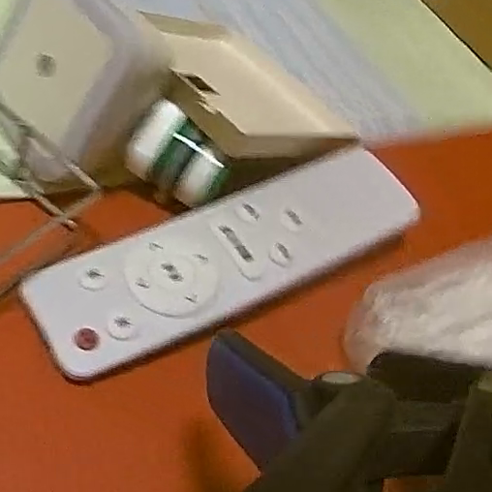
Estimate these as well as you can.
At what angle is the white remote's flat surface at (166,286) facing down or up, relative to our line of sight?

up by 31 deg

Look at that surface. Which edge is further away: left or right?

the right edge

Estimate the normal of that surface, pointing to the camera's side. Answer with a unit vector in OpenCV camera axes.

[0.24, -0.56, -0.79]

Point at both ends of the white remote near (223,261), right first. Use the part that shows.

(402,172) and (40,342)

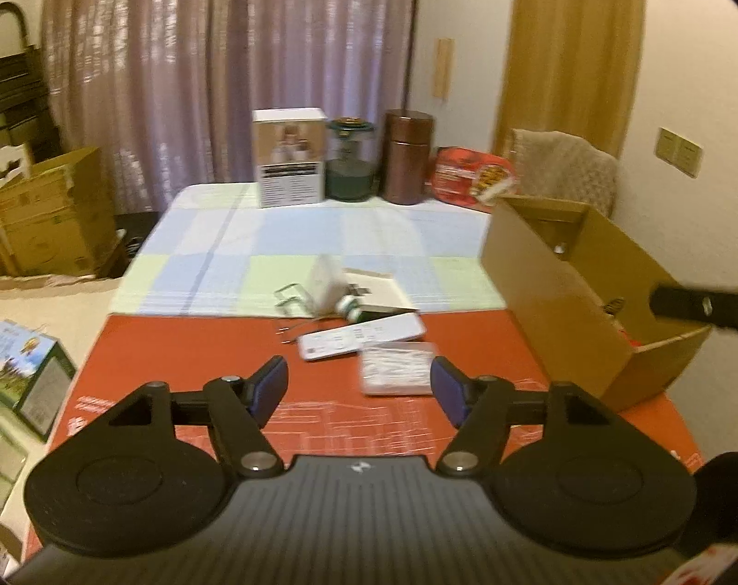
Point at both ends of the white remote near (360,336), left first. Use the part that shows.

(298,350) and (423,320)

